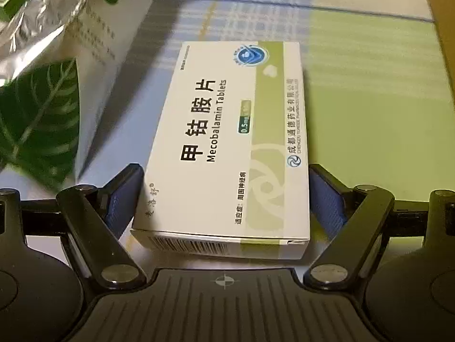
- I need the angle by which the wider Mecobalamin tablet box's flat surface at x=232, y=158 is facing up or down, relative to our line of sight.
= 33° up
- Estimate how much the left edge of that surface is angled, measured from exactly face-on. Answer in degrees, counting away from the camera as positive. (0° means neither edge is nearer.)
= 5
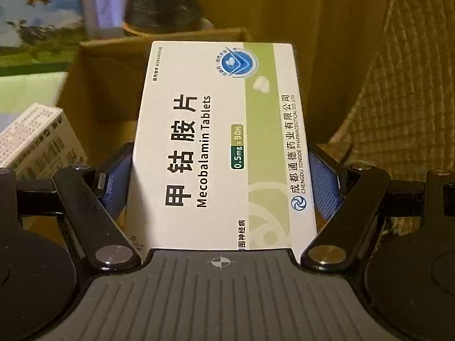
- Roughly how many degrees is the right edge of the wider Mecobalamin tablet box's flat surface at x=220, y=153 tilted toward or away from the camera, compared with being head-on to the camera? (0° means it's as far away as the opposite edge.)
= 0°
